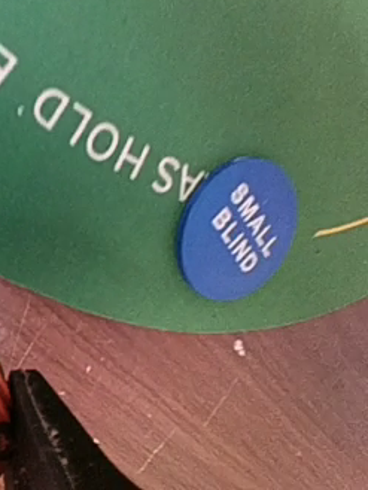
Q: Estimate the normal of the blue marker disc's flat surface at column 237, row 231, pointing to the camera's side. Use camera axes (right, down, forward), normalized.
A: (0.49, 0.33, -0.81)
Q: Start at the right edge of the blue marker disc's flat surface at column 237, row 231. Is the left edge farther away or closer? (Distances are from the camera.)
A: closer
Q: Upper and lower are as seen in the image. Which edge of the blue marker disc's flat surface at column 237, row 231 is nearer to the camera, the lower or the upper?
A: upper
